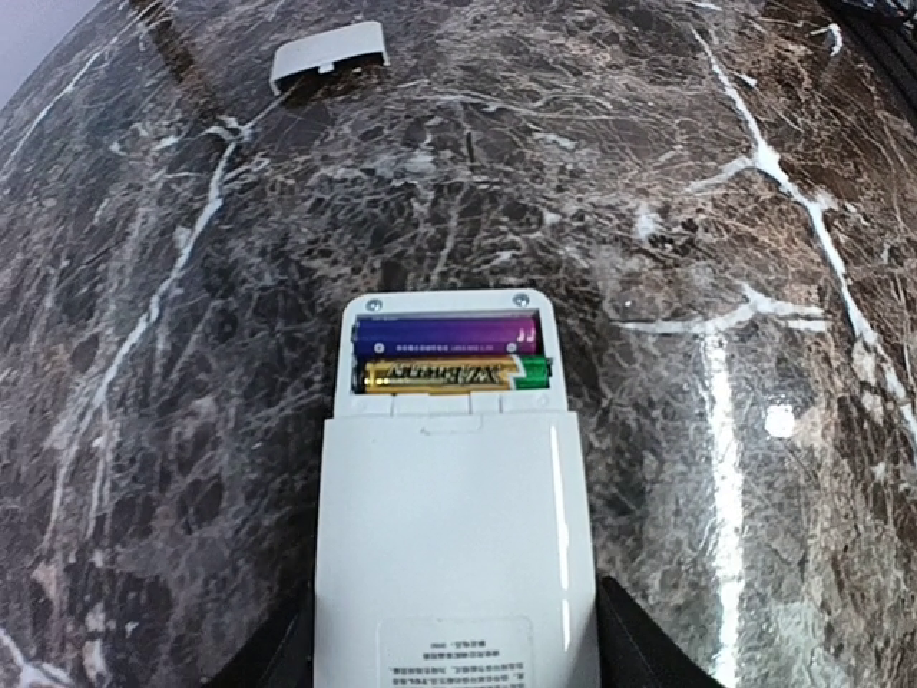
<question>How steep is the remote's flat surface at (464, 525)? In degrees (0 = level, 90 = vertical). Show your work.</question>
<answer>Normal (right, down, forward): x=-0.01, y=-0.55, z=-0.84
Up: x=-0.11, y=-0.42, z=-0.90
Result: 10 degrees</answer>
